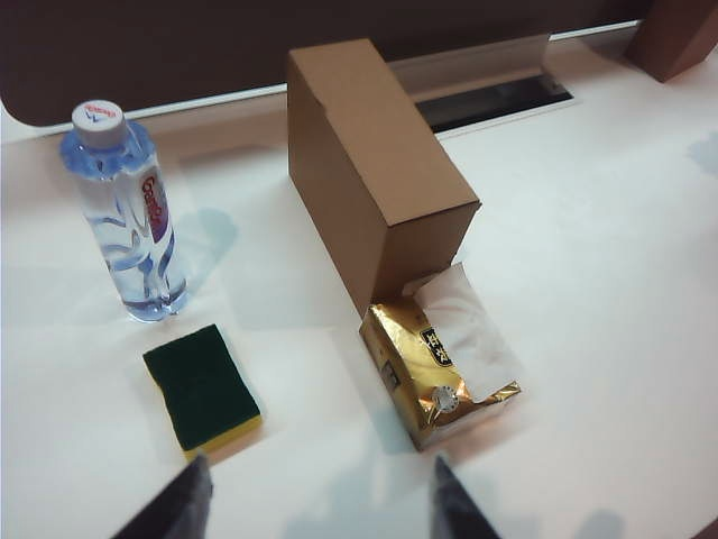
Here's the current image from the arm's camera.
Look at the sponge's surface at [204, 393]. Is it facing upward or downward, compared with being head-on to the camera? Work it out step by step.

Normal (right, down, forward): x=0.14, y=-0.56, z=-0.82
Result: Up.

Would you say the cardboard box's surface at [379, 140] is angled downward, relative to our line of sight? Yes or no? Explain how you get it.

Normal (right, down, forward): x=0.11, y=-0.54, z=-0.83
Result: No.

